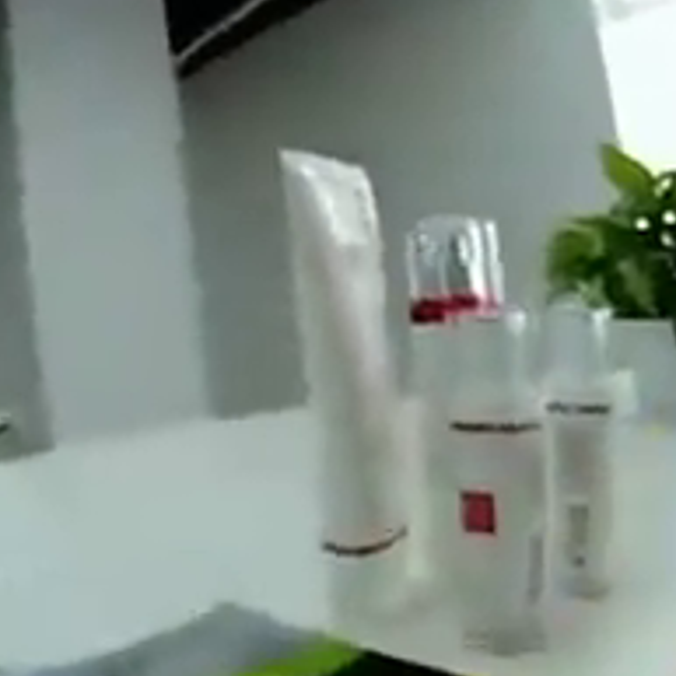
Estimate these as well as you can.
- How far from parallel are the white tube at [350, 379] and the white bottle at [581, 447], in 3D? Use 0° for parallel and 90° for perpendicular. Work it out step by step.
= Ends: upper [316, 148]; lower [373, 613]
Axis, lower to upper (right, down, forward): (-0.12, -0.99, 0.00)
Other ends: upper [570, 302]; lower [581, 593]
Other axis, lower to upper: (-0.10, -0.99, 0.03)
Result: 2 degrees
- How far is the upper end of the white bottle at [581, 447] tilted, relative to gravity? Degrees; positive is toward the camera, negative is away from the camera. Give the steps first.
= Ends: upper [570, 302]; lower [581, 593]
Axis, lower to upper (right, down, forward): (-0.10, -0.99, 0.03)
Up: (-0.08, -1.00, -0.01)
Result: -2
